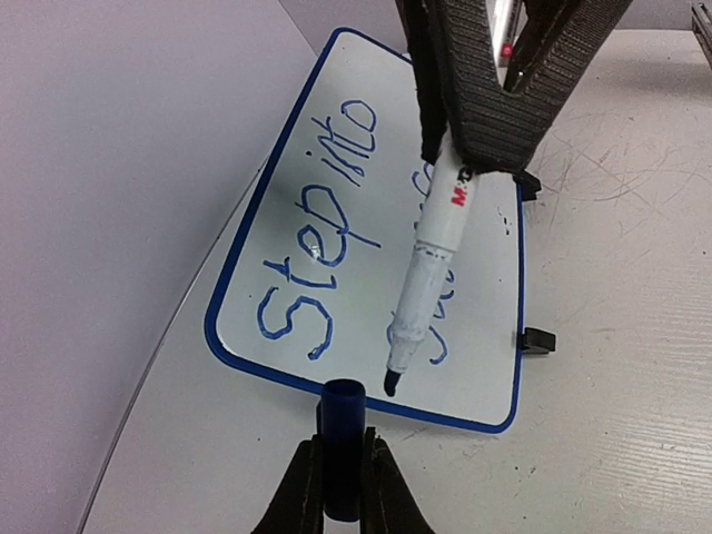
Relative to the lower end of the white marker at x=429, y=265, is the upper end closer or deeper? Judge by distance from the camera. closer
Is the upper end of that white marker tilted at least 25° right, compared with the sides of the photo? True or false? false
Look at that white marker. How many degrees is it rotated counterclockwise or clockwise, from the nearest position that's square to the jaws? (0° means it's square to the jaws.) clockwise by 15°
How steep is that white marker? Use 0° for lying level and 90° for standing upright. 30°
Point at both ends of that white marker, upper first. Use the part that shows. x=465, y=133 and x=387, y=395
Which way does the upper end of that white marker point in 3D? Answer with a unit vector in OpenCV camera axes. (0.25, -0.95, -0.20)
